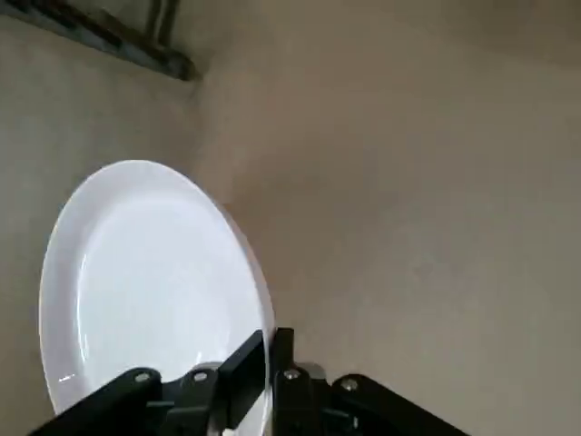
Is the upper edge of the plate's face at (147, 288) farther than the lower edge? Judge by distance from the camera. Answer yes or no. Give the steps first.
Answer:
Normal (right, down, forward): x=-0.38, y=0.11, z=-0.92
Result: no
